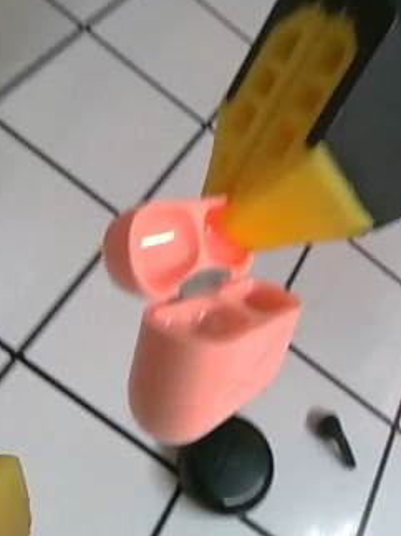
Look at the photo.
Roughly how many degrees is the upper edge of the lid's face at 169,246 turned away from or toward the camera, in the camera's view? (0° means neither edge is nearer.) 0 deg.
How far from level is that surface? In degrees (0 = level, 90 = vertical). 39 deg.
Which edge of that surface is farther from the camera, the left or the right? The right edge.
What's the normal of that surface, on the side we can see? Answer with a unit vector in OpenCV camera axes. [0.84, 0.02, -0.54]
